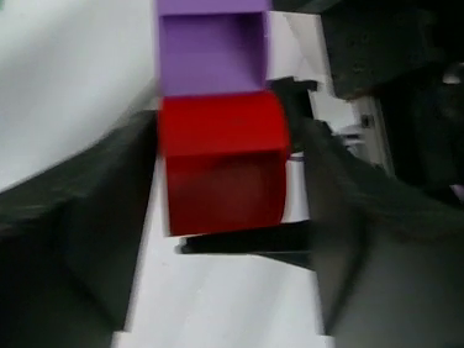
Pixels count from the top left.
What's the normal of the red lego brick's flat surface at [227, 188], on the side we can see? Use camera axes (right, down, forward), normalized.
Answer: (0.12, 0.57, -0.81)
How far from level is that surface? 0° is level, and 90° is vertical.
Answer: 59°.
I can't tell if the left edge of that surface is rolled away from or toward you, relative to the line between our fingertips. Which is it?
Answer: Toward.
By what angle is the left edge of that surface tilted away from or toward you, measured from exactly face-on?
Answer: Toward by 8°.
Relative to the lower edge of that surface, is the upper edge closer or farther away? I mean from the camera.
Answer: Closer.
